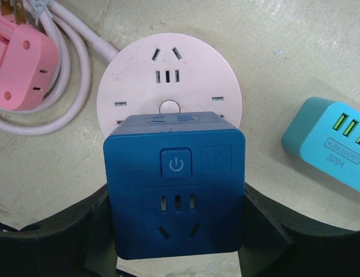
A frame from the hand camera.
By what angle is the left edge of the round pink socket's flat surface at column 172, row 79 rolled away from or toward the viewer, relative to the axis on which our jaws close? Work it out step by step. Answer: Normal (right, down, forward): x=0.02, y=0.24, z=-0.97
Line between the fingertips: x=1.00, y=0.00, z=0.00
Result: toward by 1 degree
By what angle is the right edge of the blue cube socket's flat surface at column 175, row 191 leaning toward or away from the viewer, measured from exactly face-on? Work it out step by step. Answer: Normal (right, down, forward): x=0.07, y=0.18, z=-0.98
Result: away by 3 degrees
